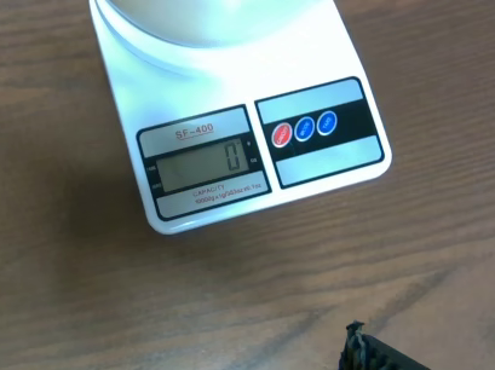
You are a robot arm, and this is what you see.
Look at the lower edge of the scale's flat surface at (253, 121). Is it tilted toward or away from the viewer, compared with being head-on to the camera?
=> Toward the viewer
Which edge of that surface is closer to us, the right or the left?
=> The left edge
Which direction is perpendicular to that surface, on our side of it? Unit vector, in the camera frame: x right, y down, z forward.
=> (0.23, -0.21, -0.95)
